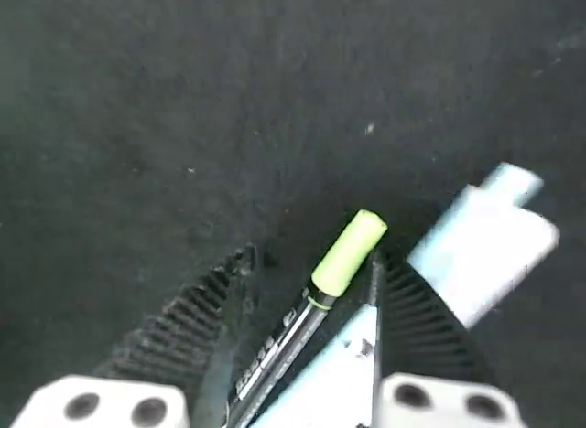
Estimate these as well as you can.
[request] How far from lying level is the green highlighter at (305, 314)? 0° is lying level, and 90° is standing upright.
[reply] 2°
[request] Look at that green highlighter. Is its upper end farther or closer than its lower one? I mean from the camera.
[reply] Closer
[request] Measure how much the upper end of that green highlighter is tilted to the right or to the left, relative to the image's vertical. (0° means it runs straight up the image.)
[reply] To the right by 36°
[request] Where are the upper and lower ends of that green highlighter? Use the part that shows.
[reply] (376, 214) and (225, 426)
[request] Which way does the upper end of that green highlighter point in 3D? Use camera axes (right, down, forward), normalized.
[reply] (0.51, -0.80, -0.31)
